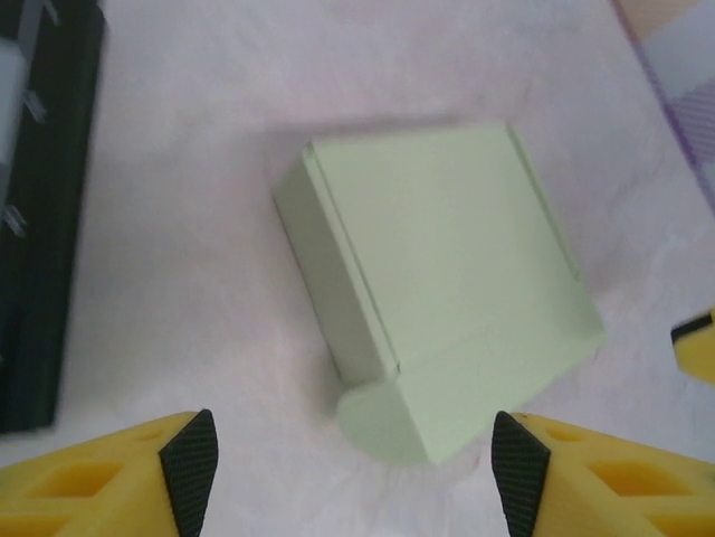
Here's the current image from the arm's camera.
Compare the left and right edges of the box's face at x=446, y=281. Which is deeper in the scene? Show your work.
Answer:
Normal (right, down, forward): x=0.49, y=-0.29, z=-0.82
Result: The right edge.
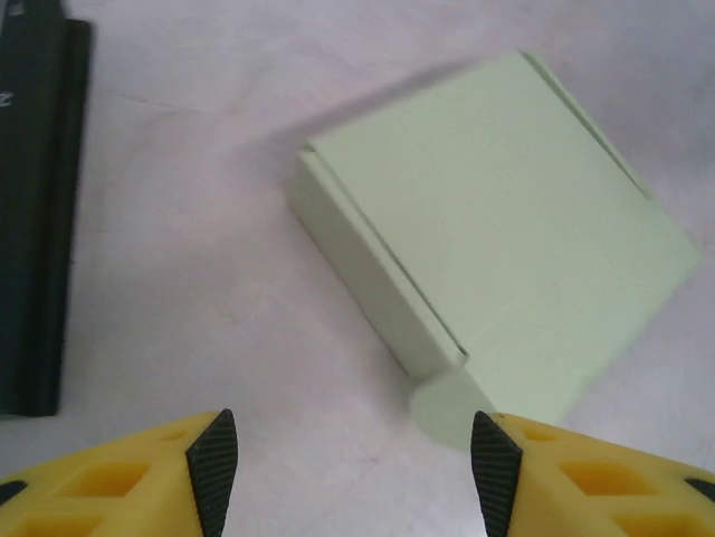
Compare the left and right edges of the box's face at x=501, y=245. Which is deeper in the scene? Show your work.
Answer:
Normal (right, down, forward): x=0.28, y=-0.33, z=-0.90
Result: The right edge.
